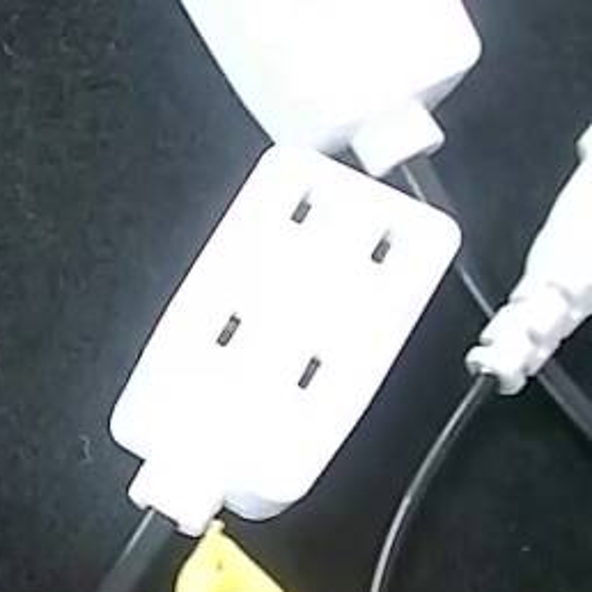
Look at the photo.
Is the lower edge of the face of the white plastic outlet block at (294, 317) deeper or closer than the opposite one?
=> closer
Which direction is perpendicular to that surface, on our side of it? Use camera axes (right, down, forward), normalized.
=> x=0.22, y=-0.32, z=-0.92
